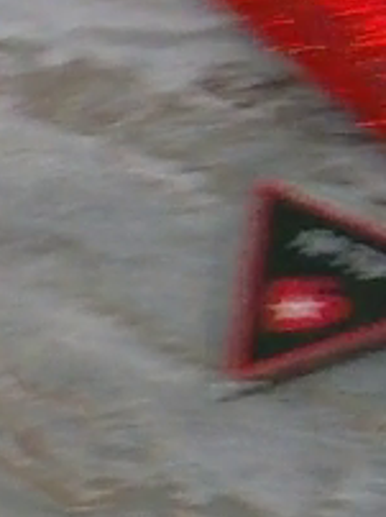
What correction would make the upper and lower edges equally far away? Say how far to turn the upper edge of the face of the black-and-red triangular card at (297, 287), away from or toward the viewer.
turn it 26 deg toward the viewer
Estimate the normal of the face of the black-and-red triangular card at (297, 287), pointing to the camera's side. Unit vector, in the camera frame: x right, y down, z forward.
[-0.06, -0.47, -0.88]
